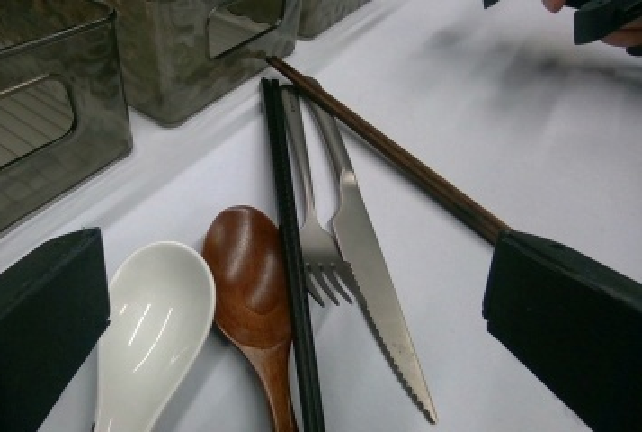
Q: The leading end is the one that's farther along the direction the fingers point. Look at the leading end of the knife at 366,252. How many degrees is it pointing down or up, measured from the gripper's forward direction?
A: 34 degrees up.
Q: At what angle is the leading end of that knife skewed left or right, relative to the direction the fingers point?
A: 6 degrees left.
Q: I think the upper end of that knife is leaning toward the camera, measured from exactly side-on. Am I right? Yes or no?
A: No.
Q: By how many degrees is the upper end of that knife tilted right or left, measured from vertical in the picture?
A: 17 degrees left.
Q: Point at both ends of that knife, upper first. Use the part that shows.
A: 320,99 and 417,425
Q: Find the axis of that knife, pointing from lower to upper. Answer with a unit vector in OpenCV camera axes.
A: x=-0.18, y=-0.78, z=0.60
